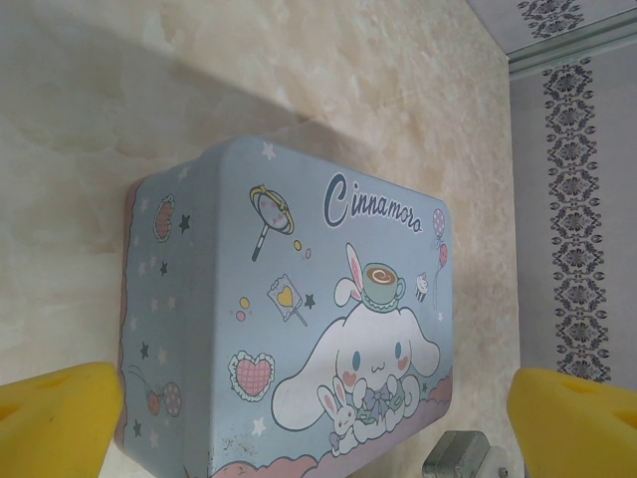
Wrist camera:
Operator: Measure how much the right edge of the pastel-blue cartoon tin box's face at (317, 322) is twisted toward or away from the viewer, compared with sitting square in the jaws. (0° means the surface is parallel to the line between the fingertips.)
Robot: Away from the viewer by 48 degrees.
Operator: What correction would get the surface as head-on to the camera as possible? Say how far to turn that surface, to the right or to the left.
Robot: Turn it to the left by 48 degrees.
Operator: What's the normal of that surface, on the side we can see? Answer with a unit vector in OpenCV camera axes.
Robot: x=0.75, y=-0.05, z=-0.66
